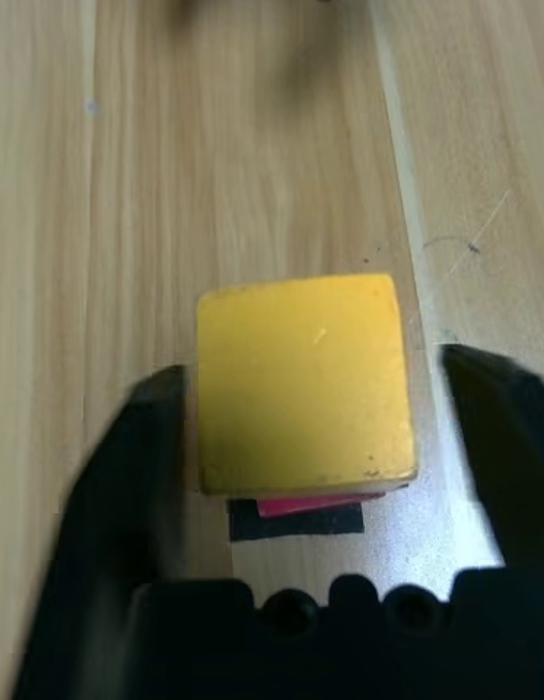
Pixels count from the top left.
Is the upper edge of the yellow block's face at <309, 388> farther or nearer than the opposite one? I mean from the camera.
farther
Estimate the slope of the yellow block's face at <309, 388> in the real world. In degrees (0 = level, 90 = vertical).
8 deg
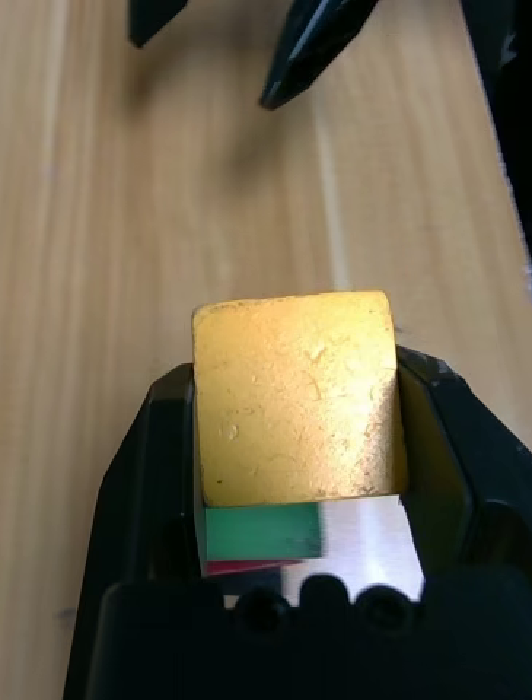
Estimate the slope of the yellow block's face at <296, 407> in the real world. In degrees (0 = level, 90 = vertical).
9 deg
